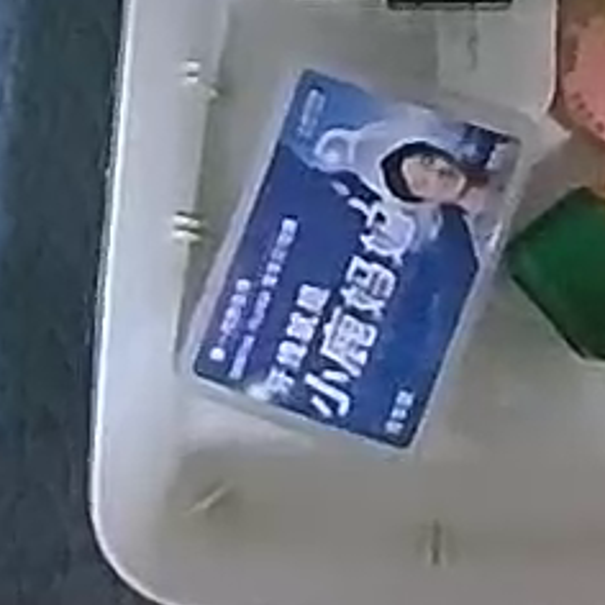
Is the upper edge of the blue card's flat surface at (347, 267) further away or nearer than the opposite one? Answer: nearer
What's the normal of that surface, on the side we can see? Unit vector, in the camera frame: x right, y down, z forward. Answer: [-0.16, 0.18, -0.97]
